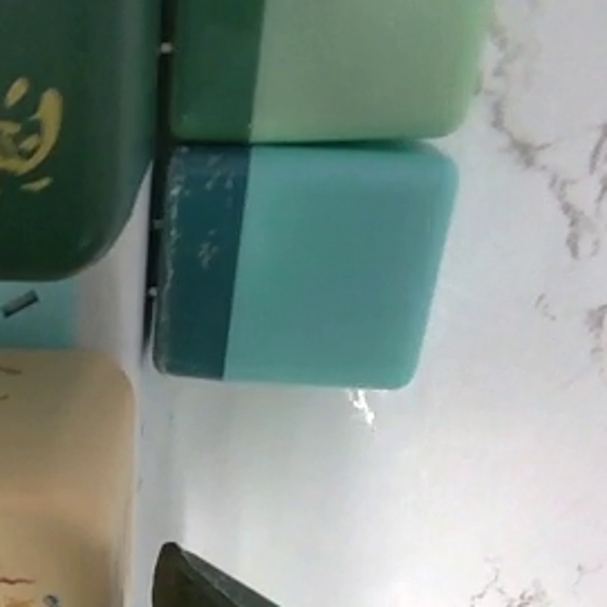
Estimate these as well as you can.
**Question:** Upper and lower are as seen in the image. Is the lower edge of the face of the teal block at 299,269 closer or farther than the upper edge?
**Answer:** Farther

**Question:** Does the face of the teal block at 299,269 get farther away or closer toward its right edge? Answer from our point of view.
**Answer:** Farther away

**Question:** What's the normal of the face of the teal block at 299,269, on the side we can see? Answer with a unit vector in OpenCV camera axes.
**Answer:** [0.16, 0.30, -0.94]

